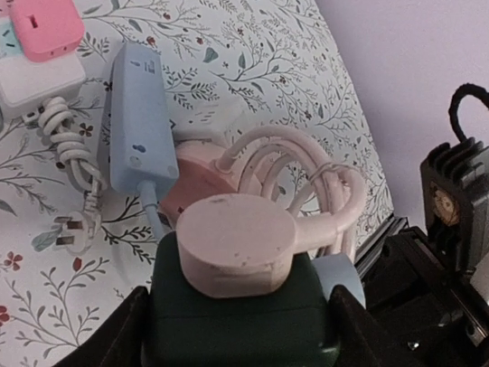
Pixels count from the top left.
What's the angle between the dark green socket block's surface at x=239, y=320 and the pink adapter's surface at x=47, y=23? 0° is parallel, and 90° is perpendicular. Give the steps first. Normal (right, down, forward): (0.06, -0.75, -0.66)
Other normal: (0.61, -0.14, -0.78)
Result: 50°
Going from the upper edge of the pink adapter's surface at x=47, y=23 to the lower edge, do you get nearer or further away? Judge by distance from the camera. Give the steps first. Normal (right, down, forward): (0.61, -0.14, -0.78)
Result: Nearer
